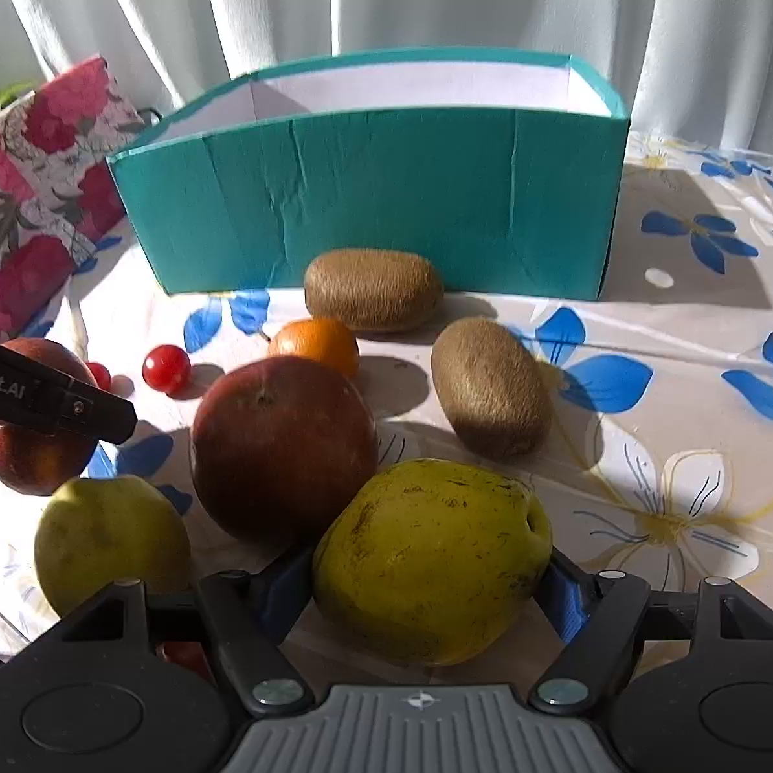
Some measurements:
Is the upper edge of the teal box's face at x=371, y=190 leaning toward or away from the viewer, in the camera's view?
toward the viewer
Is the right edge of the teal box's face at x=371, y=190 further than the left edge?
no
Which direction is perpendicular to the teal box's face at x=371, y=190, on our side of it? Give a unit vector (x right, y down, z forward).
x=-0.18, y=0.75, z=-0.64
